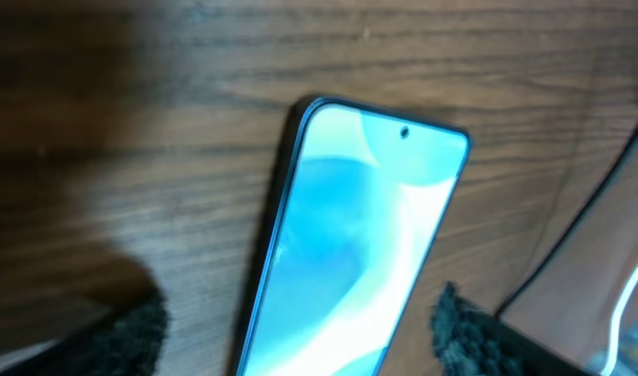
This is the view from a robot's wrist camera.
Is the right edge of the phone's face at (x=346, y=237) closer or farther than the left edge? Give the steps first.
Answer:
Normal (right, down, forward): x=0.51, y=0.39, z=-0.77
Result: farther
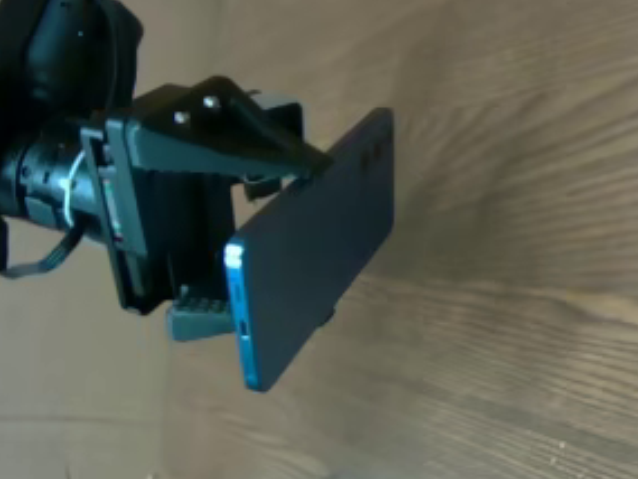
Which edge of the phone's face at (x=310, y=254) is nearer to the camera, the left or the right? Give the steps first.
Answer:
Normal (right, down, forward): x=0.89, y=0.17, z=-0.42
Result: left
